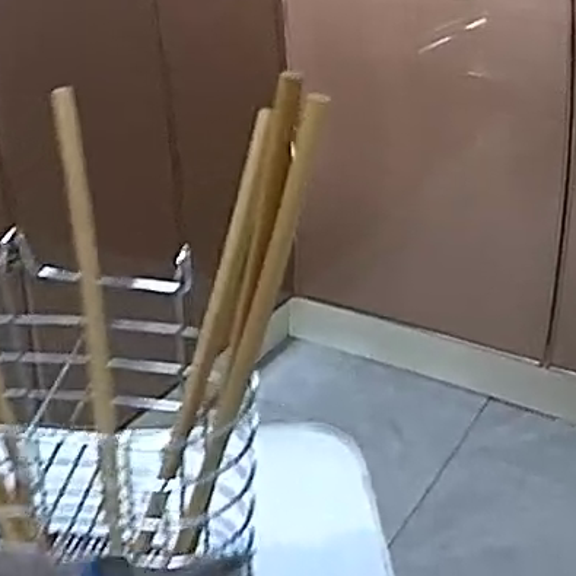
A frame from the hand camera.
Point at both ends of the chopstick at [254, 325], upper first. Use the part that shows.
[315, 94] and [179, 552]
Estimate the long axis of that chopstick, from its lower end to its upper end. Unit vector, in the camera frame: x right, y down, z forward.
x=0.28, y=-0.93, z=-0.24
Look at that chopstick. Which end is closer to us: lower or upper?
The upper end
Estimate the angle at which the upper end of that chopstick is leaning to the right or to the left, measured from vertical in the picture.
To the right by 17°
